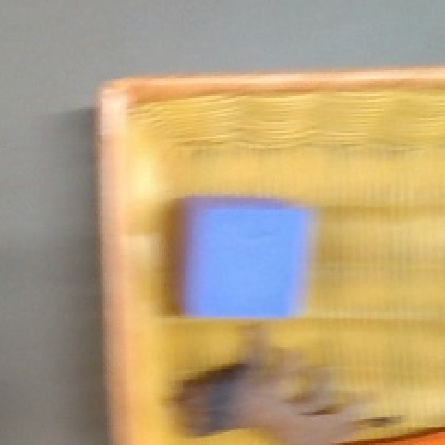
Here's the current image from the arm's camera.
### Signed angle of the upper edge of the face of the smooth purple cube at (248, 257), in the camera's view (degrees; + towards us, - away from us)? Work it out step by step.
Normal (right, down, forward): [0.24, 0.08, -0.97]
Result: 7

